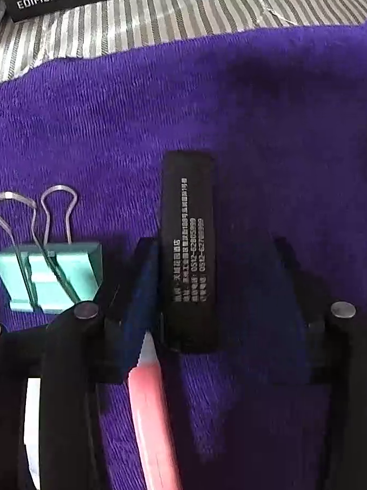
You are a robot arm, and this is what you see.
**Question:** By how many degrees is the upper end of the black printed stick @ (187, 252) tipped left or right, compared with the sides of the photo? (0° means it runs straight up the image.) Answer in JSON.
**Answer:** {"direction": "right", "degrees": 1}

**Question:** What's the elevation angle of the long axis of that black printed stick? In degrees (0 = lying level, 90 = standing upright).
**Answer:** 1°

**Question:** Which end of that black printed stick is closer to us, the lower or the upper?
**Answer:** Lower

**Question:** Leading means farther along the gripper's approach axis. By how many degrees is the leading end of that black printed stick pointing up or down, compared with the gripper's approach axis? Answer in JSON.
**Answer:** {"direction": "up", "degrees": 50}

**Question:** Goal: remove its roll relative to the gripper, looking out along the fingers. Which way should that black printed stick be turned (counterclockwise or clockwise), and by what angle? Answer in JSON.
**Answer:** {"turn": "none", "degrees": 0}

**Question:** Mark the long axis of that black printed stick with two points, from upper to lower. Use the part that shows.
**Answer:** (190, 150) and (186, 353)

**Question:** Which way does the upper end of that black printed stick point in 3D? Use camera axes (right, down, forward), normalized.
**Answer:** (0.02, -0.98, 0.18)

